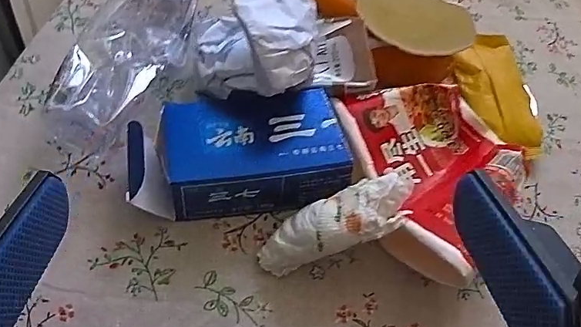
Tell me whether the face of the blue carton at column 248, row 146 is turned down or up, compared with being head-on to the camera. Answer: up
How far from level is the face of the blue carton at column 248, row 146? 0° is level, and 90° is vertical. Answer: 2 deg
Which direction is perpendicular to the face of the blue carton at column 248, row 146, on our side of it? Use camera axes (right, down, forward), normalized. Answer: (0.13, -0.48, -0.87)
